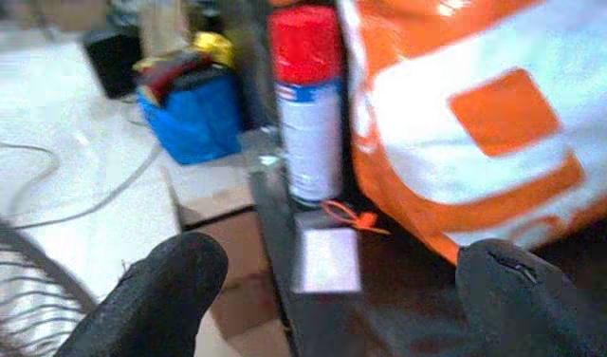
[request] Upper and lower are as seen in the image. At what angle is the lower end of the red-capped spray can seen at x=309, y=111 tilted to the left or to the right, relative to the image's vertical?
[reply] To the right by 4 degrees.
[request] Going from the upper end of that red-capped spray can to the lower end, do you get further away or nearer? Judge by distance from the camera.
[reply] Further away.
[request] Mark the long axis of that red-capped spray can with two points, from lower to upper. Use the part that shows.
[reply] x=316, y=203 and x=301, y=6
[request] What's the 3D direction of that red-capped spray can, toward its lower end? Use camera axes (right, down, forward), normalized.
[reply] (0.08, 0.83, 0.55)
